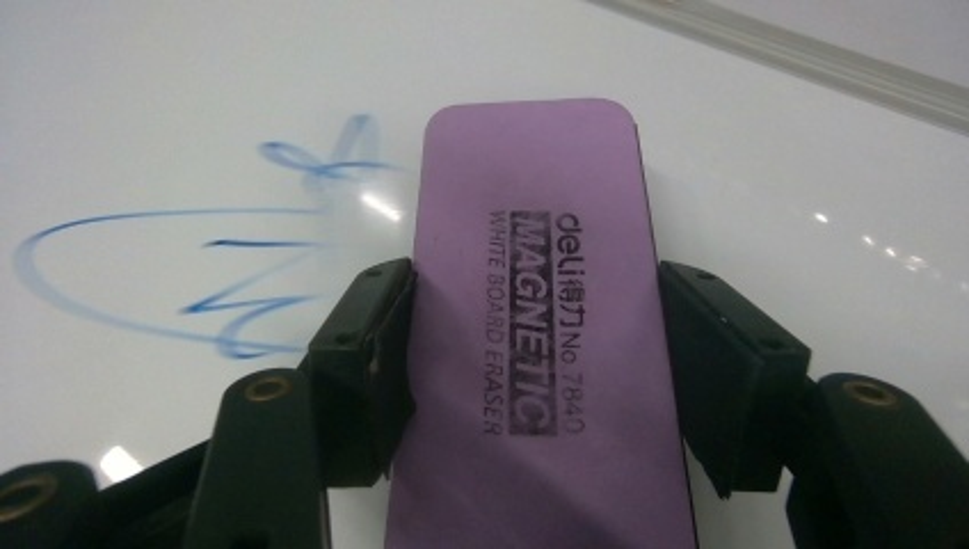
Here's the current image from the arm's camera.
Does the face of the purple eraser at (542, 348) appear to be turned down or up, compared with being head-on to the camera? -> Up
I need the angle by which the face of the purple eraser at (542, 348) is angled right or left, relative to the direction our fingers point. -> Left by 7 degrees
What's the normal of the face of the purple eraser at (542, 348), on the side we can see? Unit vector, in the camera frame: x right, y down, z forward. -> (-0.08, -0.38, -0.92)
